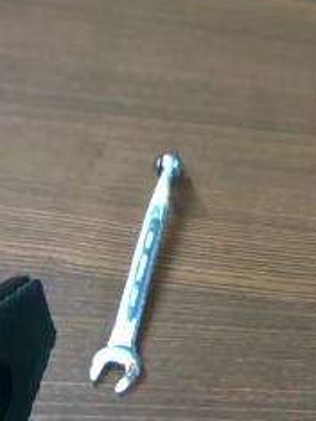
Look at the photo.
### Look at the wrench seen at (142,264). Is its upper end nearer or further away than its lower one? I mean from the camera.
Further away.

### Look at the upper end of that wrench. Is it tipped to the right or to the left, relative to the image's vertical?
Right.

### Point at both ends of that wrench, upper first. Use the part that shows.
(172,151) and (109,392)

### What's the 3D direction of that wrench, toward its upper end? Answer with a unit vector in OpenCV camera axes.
x=0.18, y=-0.75, z=0.64

